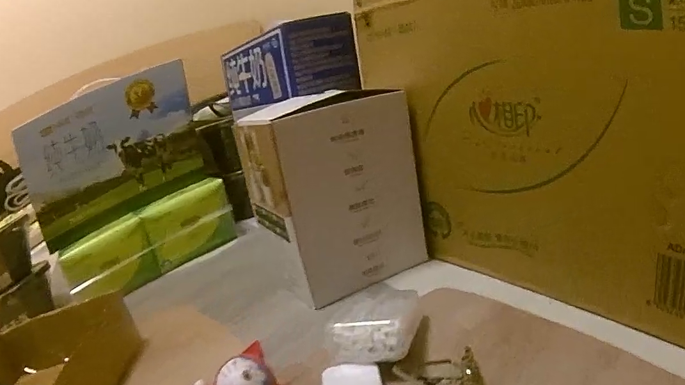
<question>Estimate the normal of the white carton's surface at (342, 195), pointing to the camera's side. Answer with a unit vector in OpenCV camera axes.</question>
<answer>[0.43, 0.13, -0.89]</answer>
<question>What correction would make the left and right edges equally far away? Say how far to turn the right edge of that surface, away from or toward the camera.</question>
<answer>turn it 26° toward the camera</answer>
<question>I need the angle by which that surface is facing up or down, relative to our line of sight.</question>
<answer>9° down</answer>
